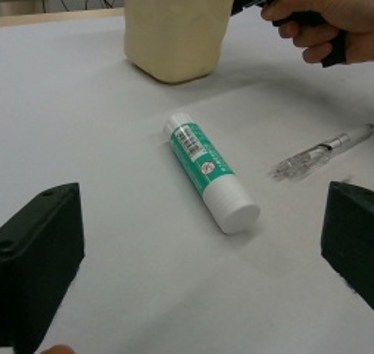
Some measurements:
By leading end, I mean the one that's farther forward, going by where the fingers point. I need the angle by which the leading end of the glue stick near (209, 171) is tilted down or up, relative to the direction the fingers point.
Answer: 30° up
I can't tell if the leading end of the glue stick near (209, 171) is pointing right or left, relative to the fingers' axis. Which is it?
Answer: left
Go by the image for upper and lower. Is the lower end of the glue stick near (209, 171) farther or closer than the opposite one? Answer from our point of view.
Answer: closer
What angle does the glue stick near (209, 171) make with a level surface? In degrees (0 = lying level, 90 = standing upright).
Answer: 1°
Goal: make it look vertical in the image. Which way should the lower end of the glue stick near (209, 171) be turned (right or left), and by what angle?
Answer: turn it 33° left
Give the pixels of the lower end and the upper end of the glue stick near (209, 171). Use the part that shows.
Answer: (246, 228) and (172, 115)
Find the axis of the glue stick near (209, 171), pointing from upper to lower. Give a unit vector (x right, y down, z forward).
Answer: x=0.39, y=0.68, z=-0.62
